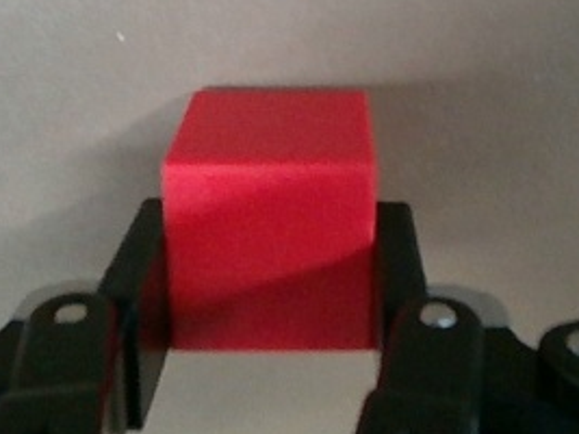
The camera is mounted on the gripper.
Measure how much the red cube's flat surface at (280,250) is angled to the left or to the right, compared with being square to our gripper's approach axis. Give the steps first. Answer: Normal (right, down, forward): (-0.05, 0.42, -0.91)
Fingers: (0.04, -0.37, 0.93)
Result: 0°
